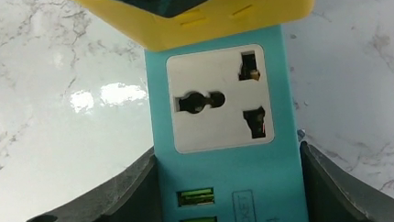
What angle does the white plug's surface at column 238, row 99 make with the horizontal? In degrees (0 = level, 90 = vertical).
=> 2 degrees
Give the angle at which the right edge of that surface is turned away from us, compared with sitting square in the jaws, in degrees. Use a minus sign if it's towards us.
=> -4
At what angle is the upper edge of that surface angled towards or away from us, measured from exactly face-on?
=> 4 degrees away
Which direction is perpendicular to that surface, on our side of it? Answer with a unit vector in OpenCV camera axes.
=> x=-0.19, y=-0.04, z=-0.98
